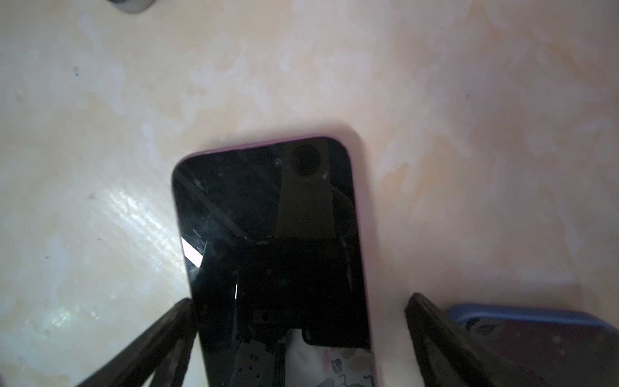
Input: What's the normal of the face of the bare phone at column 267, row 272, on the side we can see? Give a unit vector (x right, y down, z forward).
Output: x=0.01, y=0.13, z=-0.99
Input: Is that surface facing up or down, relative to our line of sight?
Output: down
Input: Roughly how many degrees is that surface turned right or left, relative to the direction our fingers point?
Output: 2 degrees left
